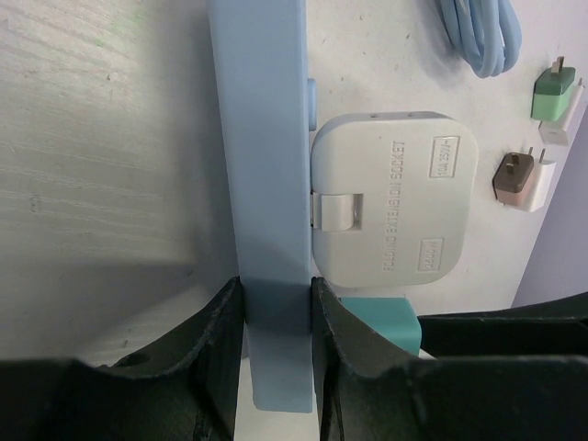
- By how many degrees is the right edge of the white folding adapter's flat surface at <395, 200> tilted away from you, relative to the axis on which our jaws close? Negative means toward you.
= 2
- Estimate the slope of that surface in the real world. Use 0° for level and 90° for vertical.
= 40 degrees
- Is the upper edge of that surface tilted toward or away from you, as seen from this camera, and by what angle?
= 22 degrees toward
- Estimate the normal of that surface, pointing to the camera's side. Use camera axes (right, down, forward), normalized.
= x=0.03, y=0.41, z=-0.91
